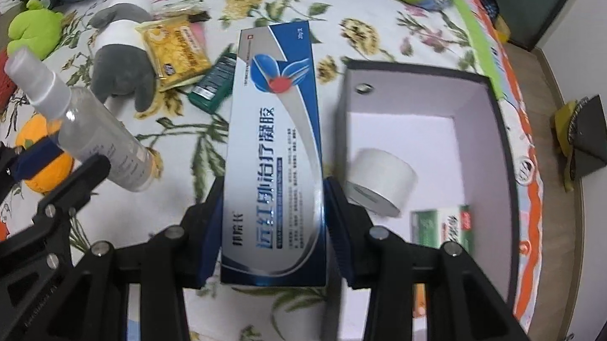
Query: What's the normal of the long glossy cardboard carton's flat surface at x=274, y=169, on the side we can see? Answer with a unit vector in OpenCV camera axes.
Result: x=-0.07, y=-0.28, z=-0.96
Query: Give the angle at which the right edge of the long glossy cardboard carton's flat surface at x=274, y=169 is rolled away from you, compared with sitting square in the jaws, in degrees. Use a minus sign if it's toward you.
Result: -9
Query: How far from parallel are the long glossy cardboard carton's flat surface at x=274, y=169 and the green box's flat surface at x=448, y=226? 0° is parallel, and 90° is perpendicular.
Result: 6 degrees
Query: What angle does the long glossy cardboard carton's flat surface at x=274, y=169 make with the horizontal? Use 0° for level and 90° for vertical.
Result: 6 degrees
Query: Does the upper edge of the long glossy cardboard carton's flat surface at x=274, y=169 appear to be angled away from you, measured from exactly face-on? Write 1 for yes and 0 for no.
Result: 1
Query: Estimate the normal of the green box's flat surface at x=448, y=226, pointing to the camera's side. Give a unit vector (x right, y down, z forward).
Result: x=0.04, y=-0.27, z=-0.96
